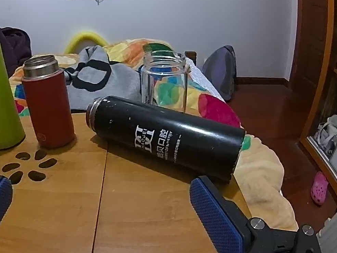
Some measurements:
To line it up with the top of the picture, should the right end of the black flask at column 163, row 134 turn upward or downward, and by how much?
turn it up by 18°
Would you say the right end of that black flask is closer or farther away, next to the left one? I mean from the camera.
closer
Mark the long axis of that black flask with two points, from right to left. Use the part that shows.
column 238, row 158 and column 86, row 109
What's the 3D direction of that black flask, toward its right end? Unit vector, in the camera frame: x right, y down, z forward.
[0.91, 0.27, -0.33]
